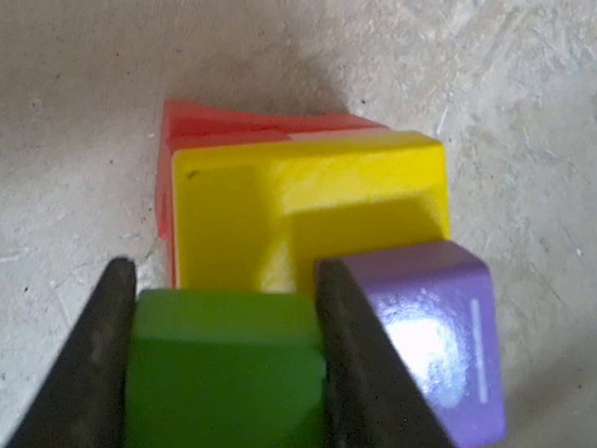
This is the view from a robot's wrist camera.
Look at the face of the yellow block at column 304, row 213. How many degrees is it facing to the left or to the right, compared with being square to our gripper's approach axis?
10 degrees right

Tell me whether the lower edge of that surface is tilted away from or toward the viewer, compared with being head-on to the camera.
away

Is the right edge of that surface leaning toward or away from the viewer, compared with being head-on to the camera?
away

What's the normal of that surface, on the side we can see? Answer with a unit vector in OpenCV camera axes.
[0.29, 0.31, -0.91]

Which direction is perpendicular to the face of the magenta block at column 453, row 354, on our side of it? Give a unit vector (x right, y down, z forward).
[0.28, 0.29, -0.92]

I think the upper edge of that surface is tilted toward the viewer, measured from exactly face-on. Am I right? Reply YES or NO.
YES

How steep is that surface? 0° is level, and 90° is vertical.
1 degree

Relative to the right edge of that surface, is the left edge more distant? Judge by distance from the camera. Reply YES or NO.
NO

